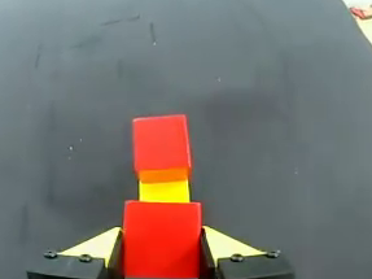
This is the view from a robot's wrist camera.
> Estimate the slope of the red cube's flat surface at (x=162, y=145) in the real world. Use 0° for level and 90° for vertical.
3°
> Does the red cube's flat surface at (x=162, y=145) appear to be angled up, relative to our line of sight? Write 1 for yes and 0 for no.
1
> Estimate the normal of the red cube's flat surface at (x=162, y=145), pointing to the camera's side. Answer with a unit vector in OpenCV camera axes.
(0.05, -0.36, -0.93)
